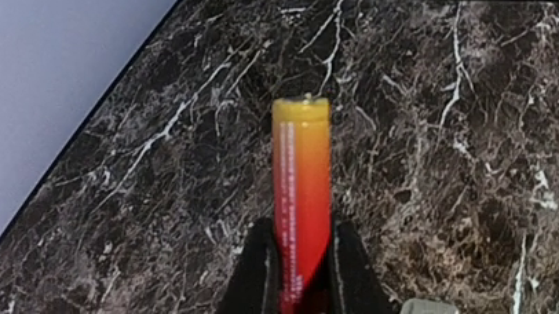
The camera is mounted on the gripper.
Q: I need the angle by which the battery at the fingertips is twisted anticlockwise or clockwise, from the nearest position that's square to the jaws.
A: Clockwise by 4 degrees
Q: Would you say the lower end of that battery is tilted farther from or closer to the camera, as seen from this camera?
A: Farther
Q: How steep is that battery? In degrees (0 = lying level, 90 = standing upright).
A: 38 degrees
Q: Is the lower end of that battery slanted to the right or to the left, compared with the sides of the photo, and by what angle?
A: Left by 2 degrees
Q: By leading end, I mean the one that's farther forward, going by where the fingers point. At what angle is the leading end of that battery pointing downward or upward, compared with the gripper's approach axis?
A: Up by 52 degrees
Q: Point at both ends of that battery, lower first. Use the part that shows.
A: x=298, y=313 and x=307, y=97
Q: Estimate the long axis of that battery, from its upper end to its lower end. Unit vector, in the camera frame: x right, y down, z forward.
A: (-0.04, 0.99, 0.12)
